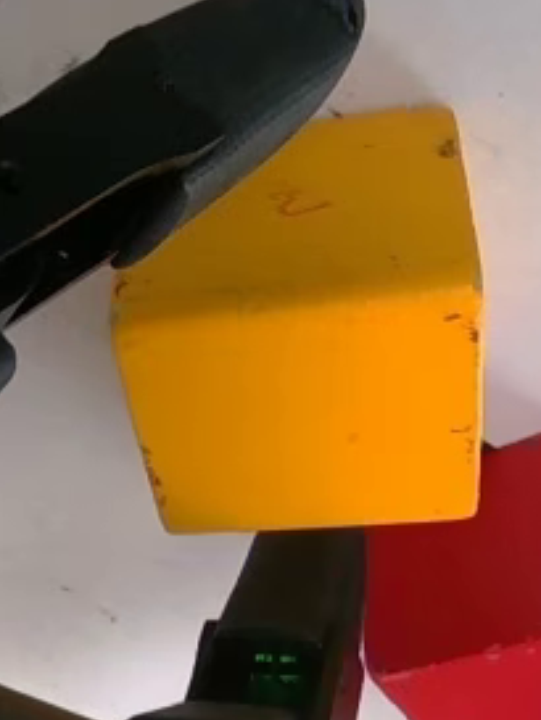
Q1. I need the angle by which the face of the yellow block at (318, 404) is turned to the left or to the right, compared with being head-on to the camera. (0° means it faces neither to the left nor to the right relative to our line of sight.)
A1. 0°.

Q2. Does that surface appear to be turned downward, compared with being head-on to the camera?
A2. Yes.

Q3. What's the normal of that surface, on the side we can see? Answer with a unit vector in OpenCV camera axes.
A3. (-0.03, 0.59, -0.81)

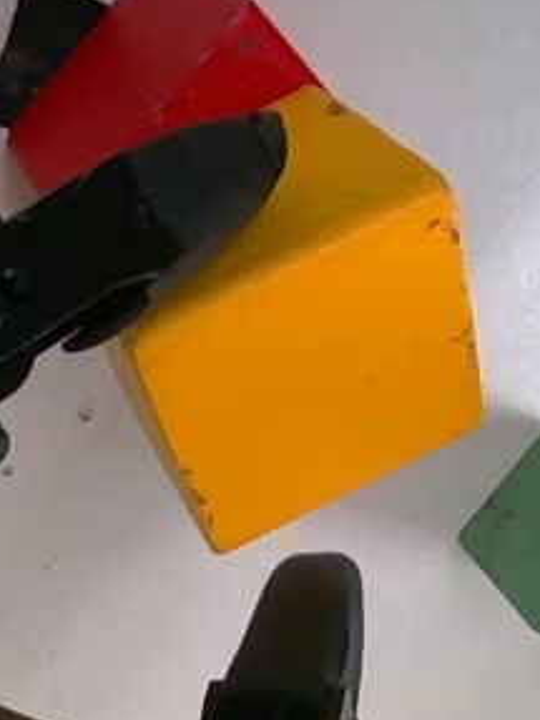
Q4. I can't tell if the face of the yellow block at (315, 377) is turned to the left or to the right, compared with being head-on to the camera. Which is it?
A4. To the right.

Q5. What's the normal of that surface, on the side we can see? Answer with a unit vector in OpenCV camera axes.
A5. (0.39, 0.46, -0.80)

